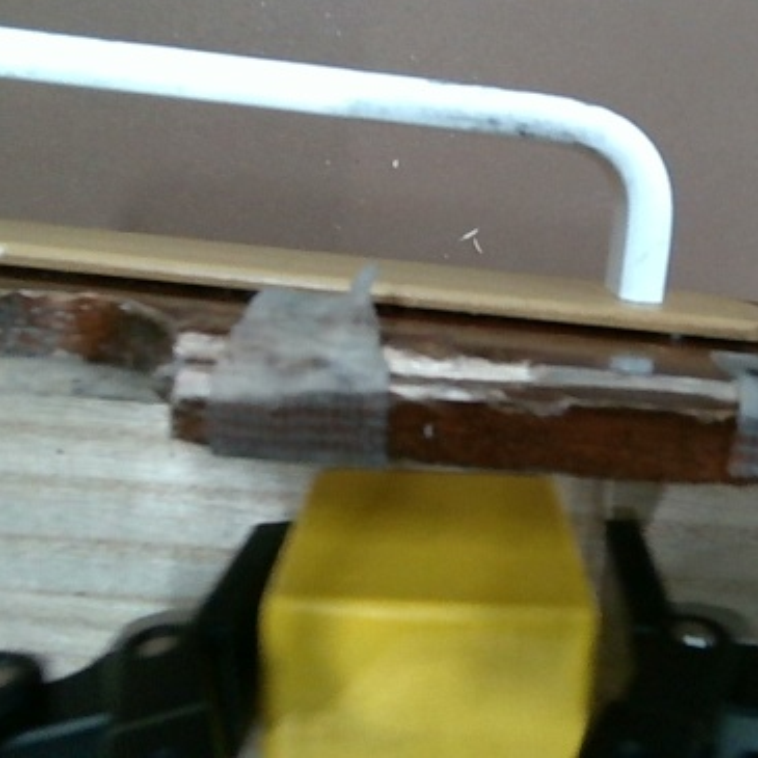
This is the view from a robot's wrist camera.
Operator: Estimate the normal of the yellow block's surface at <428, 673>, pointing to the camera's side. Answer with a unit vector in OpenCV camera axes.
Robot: (-0.10, 0.22, -0.97)
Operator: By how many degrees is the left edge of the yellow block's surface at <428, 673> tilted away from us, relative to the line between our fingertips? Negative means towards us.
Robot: -2
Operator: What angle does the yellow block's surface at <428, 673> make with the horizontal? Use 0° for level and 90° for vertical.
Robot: 6°.
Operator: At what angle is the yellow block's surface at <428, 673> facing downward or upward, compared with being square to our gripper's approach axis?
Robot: 2° up.
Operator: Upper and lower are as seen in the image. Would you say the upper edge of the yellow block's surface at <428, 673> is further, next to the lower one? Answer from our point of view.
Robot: No.
